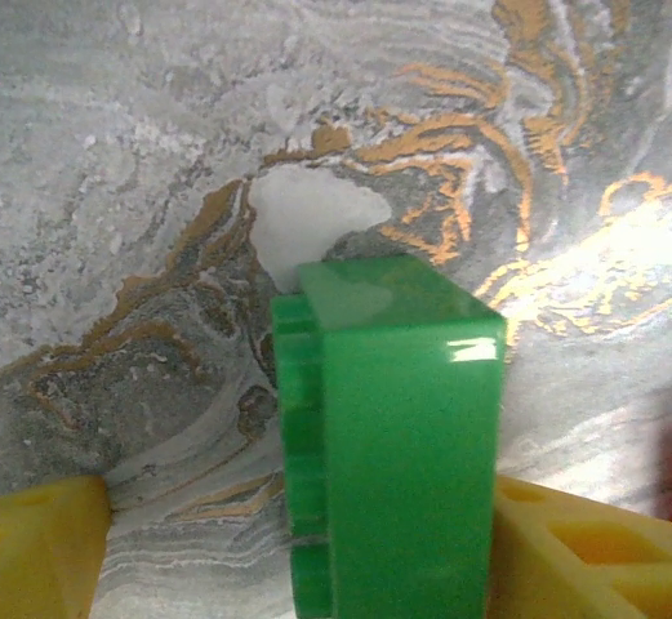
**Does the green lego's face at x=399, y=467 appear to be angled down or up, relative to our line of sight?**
Down.

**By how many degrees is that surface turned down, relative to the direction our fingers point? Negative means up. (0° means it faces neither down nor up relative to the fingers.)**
-6

